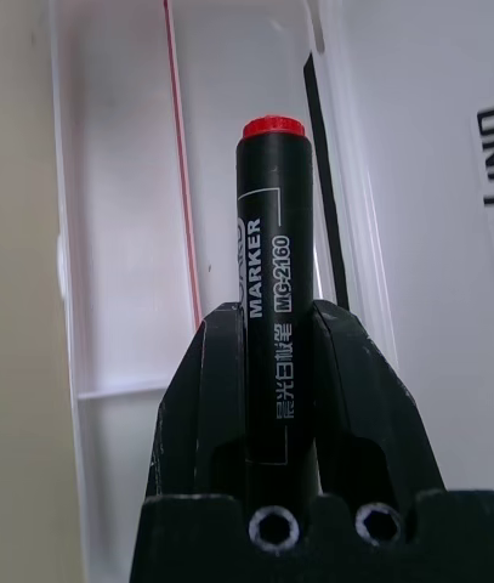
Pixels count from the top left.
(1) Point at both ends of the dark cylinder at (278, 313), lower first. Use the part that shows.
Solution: (276, 516) and (280, 116)
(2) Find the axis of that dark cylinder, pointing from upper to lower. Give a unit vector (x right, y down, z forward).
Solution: (-0.02, 1.00, -0.08)
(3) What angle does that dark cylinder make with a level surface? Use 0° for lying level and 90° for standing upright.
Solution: 5°
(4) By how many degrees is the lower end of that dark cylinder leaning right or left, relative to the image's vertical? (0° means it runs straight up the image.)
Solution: 1° left
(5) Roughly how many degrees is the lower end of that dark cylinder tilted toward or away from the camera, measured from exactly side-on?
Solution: 3° toward
